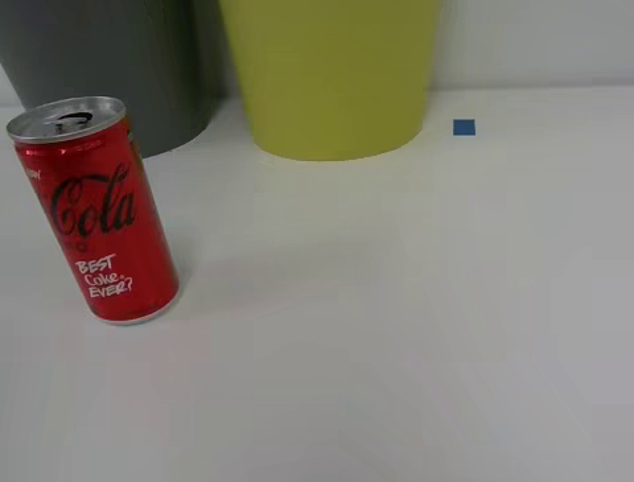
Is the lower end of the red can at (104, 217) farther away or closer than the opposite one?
Farther away
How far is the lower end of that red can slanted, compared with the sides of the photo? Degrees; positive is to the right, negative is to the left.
21
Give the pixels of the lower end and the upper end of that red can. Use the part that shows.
(143, 319) and (59, 101)
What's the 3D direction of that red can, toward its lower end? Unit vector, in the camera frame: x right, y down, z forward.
(0.07, 0.85, 0.53)
